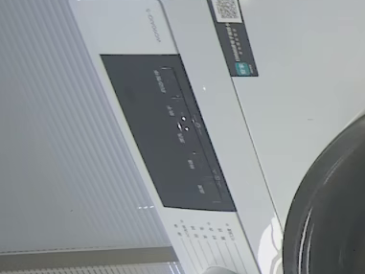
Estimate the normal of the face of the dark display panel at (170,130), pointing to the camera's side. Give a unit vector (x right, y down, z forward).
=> x=-0.57, y=0.38, z=-0.73
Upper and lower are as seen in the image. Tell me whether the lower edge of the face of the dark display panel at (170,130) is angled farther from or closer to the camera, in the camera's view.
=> Farther from the camera
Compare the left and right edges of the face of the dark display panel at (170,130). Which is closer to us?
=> The right edge
